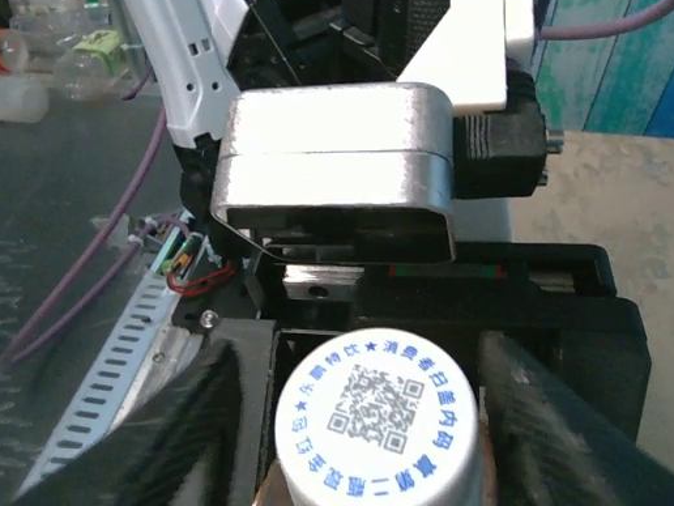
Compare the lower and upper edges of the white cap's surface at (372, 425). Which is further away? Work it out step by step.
Normal (right, down, forward): x=-0.16, y=-0.58, z=-0.80
Result: The upper edge
